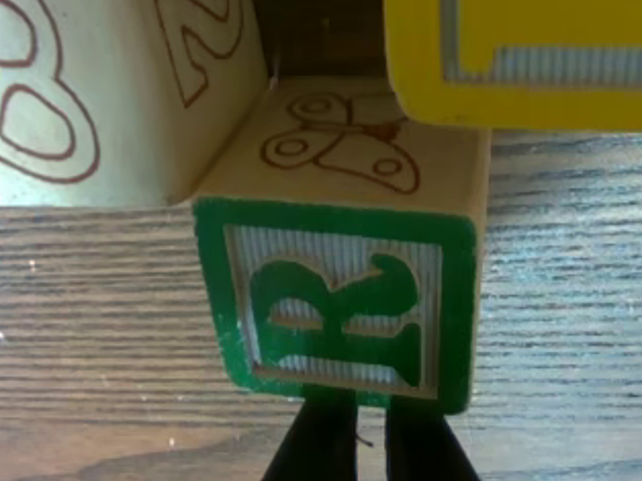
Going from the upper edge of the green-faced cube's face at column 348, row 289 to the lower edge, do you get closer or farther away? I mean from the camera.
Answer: Farther away.
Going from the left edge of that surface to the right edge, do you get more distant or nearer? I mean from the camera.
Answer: Nearer.
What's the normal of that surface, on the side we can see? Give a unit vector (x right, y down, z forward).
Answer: (-0.24, 0.57, -0.78)
